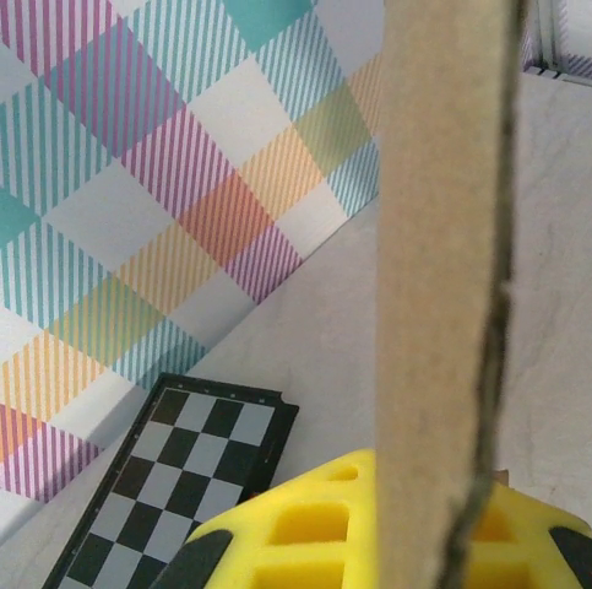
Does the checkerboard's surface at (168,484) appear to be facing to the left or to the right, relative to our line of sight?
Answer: Left
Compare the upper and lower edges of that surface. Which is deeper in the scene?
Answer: Upper
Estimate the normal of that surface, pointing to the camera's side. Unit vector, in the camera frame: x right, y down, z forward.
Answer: x=-0.46, y=-0.57, z=-0.69
